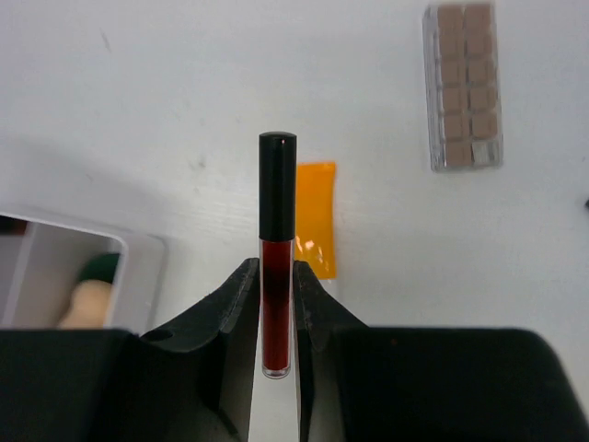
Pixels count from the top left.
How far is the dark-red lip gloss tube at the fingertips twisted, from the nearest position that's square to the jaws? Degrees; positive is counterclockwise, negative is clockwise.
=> -2
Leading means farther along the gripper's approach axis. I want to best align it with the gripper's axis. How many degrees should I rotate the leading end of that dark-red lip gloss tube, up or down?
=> Turn it 56 deg down
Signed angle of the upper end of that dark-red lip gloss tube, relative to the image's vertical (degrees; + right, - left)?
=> 1
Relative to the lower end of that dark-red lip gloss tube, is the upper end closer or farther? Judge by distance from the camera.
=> Closer
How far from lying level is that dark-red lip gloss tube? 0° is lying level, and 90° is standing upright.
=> 19 deg
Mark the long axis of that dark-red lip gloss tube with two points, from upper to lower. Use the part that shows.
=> (281, 132) and (275, 378)
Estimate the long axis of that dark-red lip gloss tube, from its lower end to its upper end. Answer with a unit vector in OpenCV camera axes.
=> [0.04, -0.96, -0.27]
